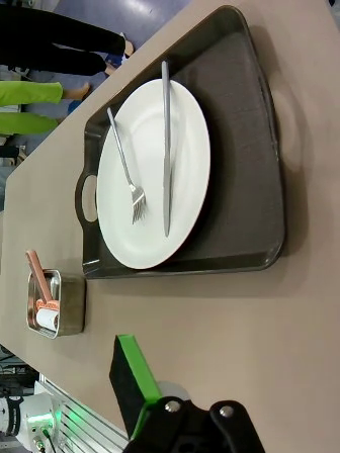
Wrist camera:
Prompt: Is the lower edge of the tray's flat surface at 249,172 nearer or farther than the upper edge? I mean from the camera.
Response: nearer

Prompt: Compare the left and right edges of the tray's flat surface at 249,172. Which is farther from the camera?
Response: left

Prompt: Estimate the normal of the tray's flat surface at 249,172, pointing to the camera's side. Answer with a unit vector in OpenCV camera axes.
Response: [-0.72, -0.11, -0.69]

